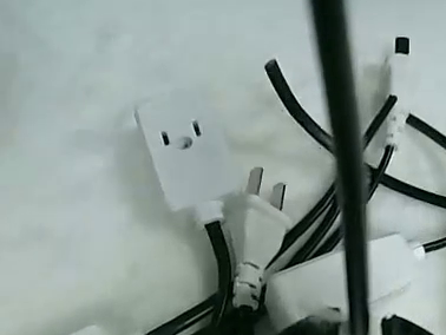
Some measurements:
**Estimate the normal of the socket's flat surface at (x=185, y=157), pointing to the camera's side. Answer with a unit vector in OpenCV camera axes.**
(-0.18, -0.56, -0.81)

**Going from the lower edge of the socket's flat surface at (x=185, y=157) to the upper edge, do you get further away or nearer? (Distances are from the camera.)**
further away

